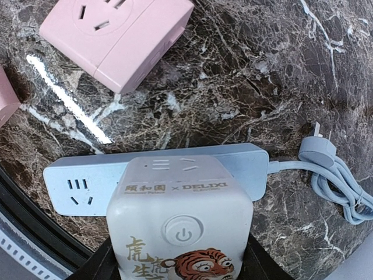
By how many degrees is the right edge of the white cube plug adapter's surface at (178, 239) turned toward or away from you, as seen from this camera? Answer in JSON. {"direction": "away", "degrees": 7}
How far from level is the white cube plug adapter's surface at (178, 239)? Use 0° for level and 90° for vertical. 4°
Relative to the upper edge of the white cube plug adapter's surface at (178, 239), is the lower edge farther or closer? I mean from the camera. Farther
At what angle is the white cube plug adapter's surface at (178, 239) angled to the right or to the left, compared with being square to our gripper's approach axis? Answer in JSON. {"direction": "right", "degrees": 6}
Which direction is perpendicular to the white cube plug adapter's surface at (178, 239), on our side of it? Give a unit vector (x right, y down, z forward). (0.13, 0.20, -0.97)
